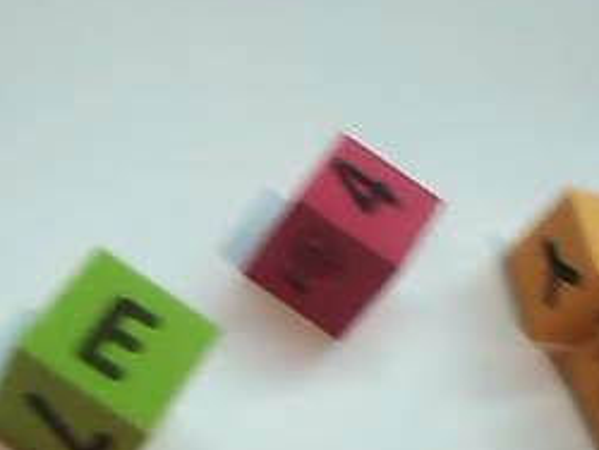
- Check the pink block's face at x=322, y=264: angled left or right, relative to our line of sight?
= left
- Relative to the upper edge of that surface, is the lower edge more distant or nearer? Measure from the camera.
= more distant
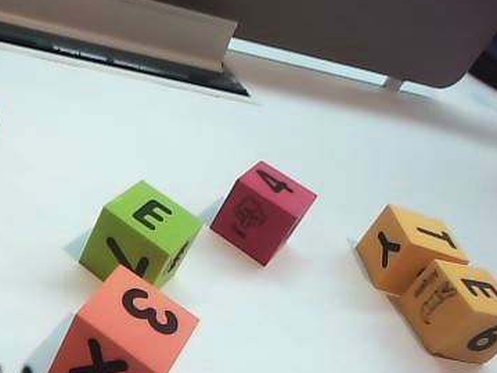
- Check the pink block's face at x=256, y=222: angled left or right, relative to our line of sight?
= left
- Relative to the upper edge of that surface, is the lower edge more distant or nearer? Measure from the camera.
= more distant
